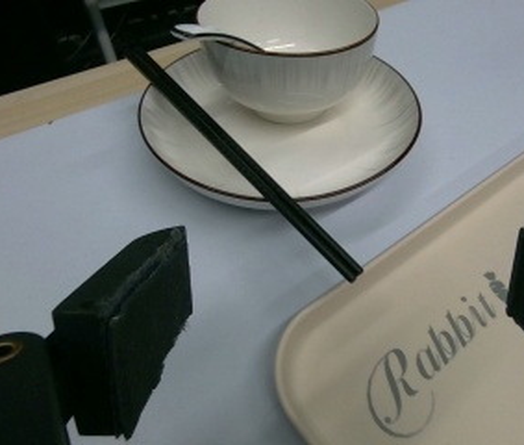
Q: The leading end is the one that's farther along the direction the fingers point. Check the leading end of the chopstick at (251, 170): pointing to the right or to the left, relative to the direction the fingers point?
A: to the left
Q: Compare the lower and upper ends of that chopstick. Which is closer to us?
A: the lower end
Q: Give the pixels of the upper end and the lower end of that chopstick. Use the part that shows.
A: (130, 47) and (356, 277)
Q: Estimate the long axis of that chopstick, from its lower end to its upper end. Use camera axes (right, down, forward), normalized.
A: (-0.57, -0.63, 0.52)
